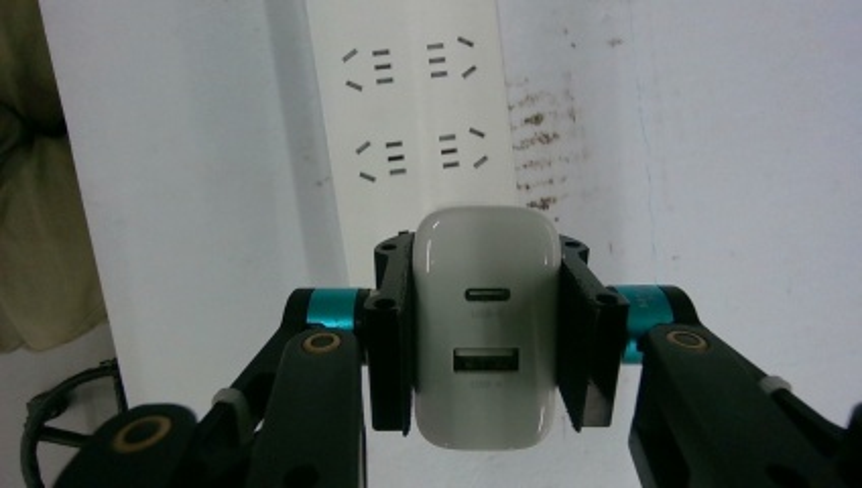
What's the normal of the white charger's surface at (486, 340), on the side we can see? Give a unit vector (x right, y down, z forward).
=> [-0.03, 0.12, -0.99]
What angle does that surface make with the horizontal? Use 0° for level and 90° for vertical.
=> 6°
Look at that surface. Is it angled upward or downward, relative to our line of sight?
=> downward
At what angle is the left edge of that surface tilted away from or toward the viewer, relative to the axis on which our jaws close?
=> away from the viewer by 2°
